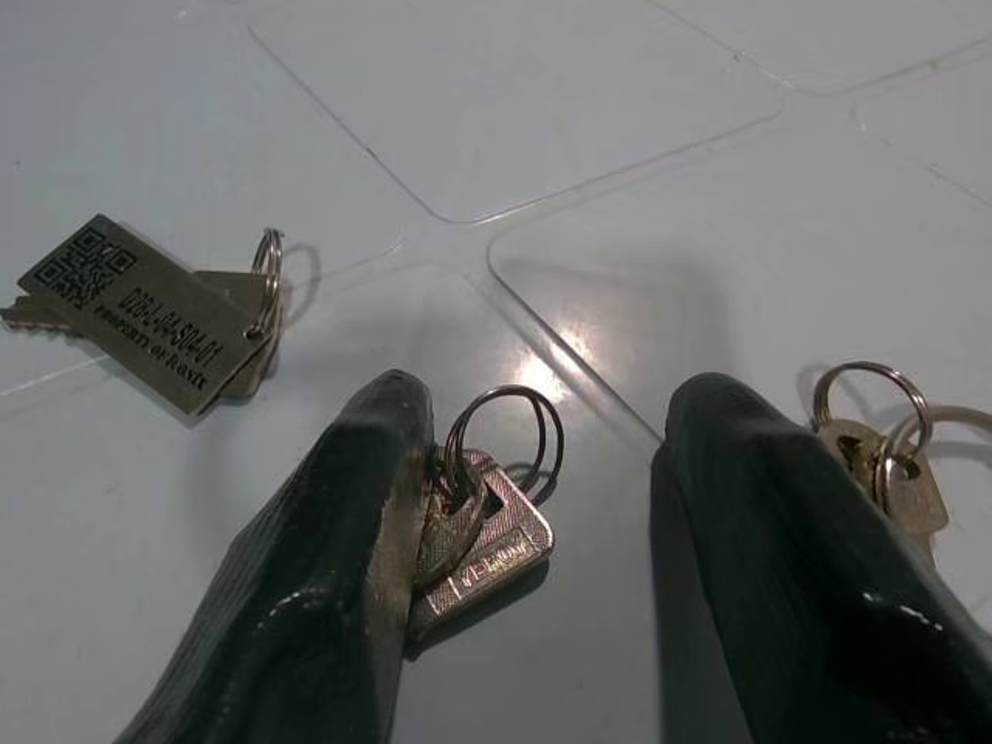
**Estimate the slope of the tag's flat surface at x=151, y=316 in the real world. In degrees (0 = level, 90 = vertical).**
3 deg

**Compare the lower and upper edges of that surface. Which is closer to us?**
The lower edge

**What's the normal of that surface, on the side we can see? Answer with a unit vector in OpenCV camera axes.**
(0.02, -0.50, -0.87)

